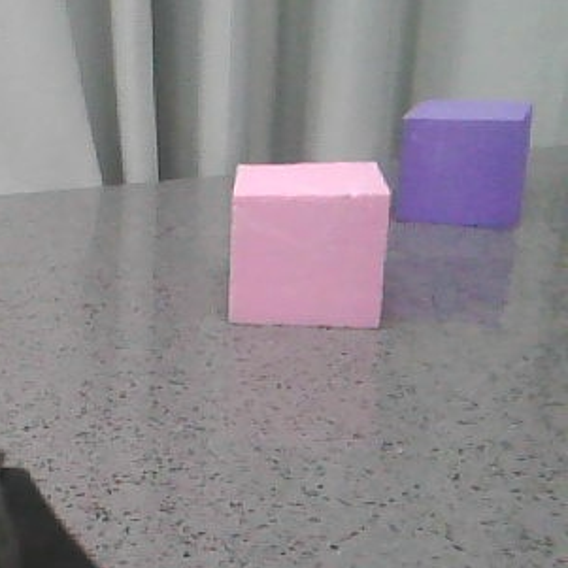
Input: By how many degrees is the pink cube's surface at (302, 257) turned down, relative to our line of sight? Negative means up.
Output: 18
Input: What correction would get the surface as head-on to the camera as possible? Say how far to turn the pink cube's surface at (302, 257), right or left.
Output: Turn it left by 1°.
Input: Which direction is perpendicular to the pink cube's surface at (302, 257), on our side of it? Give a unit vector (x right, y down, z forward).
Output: [0.00, 0.33, -0.94]
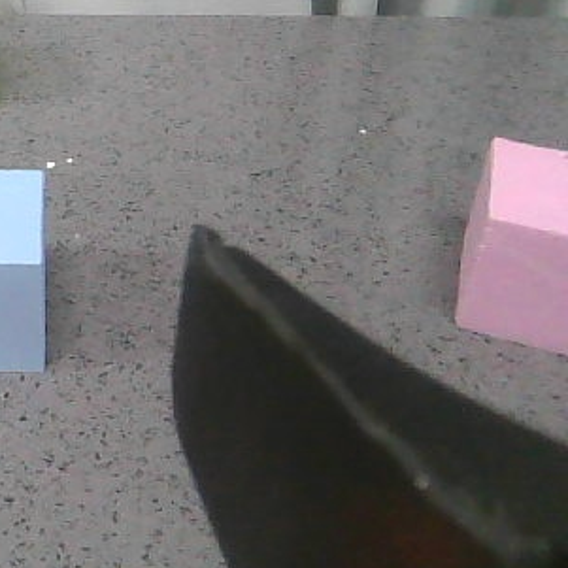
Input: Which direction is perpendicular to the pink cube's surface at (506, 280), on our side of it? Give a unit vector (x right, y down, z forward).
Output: [-0.25, 0.63, -0.73]
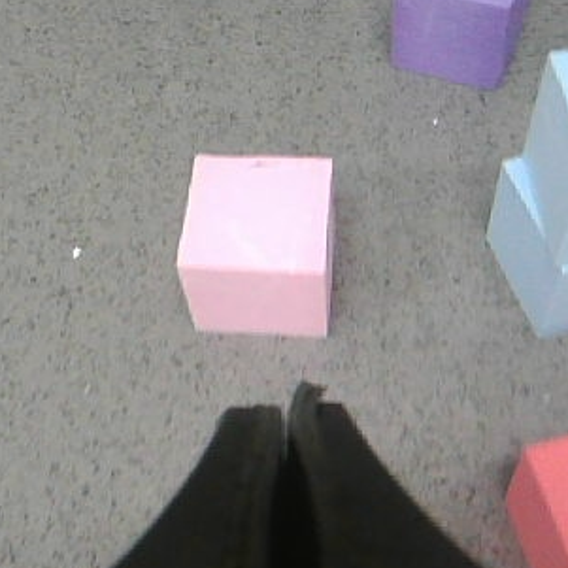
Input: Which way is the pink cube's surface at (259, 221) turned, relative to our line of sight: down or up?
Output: Up.
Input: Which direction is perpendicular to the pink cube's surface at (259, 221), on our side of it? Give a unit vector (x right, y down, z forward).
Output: [-0.07, -0.51, -0.86]
